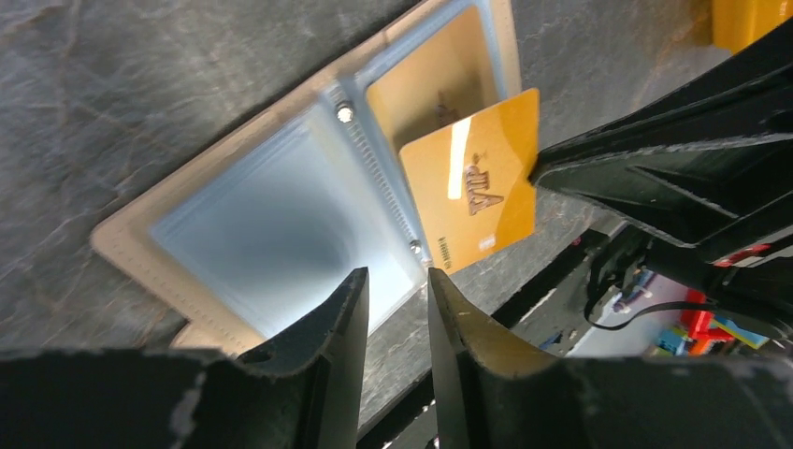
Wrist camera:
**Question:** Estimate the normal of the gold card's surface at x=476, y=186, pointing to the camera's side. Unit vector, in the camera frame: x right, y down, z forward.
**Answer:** [0.31, 0.64, -0.70]

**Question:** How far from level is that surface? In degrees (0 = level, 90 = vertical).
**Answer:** 23°

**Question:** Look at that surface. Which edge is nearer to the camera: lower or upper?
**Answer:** upper

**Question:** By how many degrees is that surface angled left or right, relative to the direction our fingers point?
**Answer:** right by 19°

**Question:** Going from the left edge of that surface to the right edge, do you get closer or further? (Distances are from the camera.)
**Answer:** further

